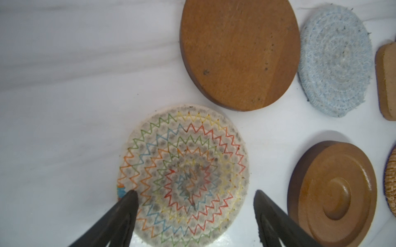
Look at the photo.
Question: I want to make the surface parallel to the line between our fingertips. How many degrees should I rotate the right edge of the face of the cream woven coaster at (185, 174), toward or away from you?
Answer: turn it 9° toward me

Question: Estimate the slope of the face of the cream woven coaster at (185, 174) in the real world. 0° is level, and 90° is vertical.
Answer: 5°

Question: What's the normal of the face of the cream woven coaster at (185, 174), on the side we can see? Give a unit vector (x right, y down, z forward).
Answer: (0.17, 0.03, -0.99)

